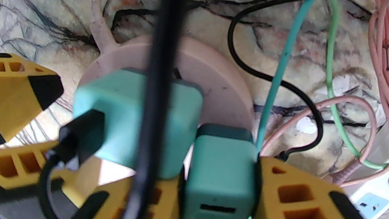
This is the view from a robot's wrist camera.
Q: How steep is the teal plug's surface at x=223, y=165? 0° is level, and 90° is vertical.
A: 84 degrees
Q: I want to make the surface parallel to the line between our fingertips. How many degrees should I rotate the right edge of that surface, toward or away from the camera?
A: turn it toward the camera by 9 degrees
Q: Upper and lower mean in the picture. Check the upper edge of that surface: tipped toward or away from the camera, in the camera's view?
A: away
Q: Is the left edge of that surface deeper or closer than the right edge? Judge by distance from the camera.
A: closer
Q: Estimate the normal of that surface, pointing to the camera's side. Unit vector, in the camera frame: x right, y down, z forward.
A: (0.11, -0.83, -0.54)
